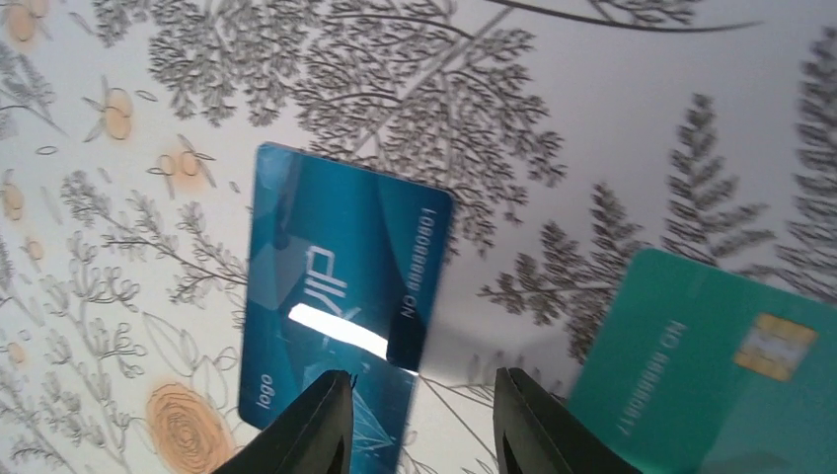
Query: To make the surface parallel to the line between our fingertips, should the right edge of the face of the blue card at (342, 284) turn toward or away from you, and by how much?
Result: turn it away from me by 20 degrees
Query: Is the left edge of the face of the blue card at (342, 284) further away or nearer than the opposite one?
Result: further away
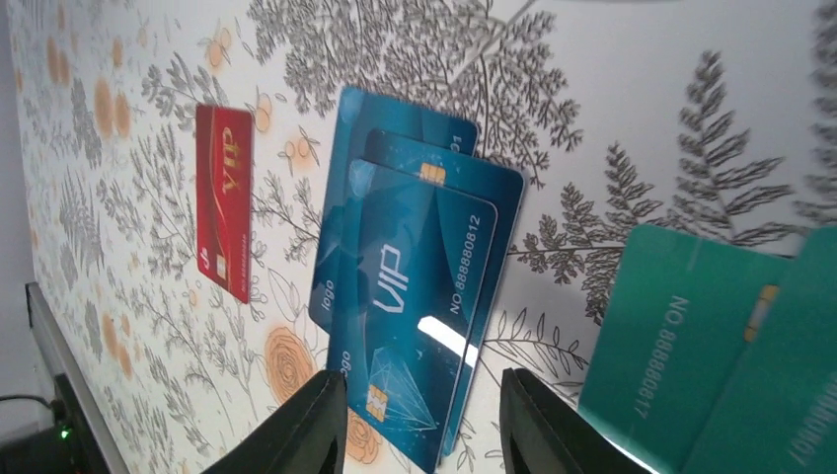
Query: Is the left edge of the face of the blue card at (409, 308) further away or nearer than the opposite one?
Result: further away
